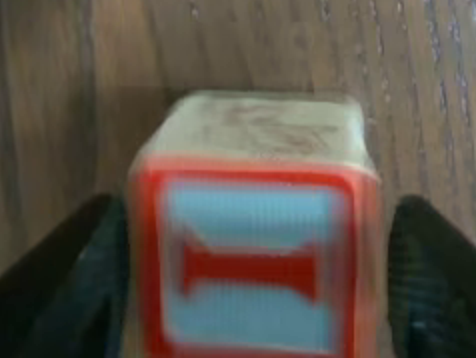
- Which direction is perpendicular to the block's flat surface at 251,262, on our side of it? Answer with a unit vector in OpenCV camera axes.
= (-0.10, 0.41, -0.91)
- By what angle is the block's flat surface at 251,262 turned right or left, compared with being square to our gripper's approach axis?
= 5° left
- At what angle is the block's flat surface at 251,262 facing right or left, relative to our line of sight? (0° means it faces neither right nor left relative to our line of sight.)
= 5° left
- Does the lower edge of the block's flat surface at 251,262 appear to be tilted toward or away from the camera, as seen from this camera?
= Away
